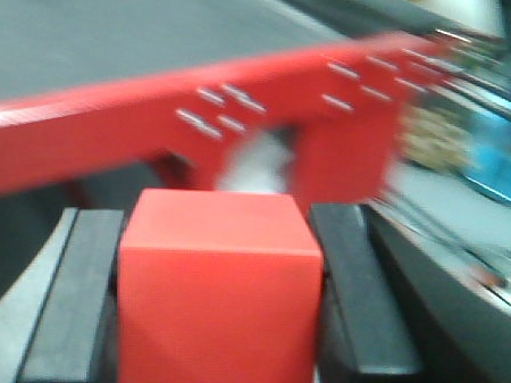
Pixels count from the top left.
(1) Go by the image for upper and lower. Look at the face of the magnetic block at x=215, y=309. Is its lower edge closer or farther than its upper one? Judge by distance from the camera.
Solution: farther
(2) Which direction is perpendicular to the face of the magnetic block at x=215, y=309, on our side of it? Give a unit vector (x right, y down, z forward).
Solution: (0.09, 0.30, -0.95)
